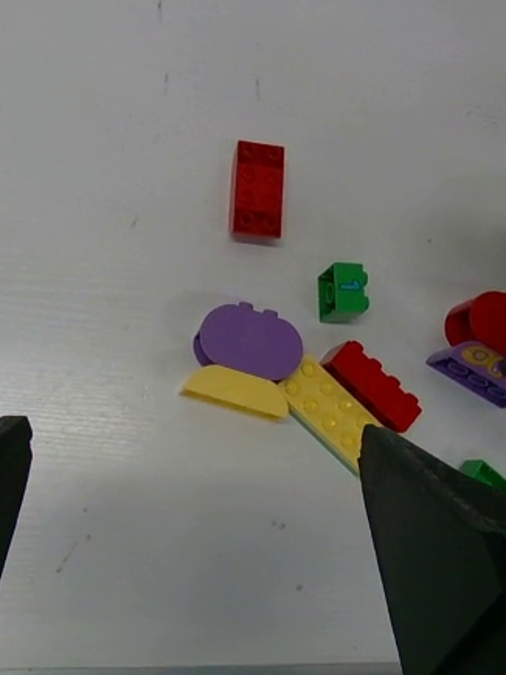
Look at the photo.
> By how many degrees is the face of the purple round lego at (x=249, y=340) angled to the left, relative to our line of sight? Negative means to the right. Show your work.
Normal (right, down, forward): x=0.23, y=-0.20, z=-0.95
Result: -13
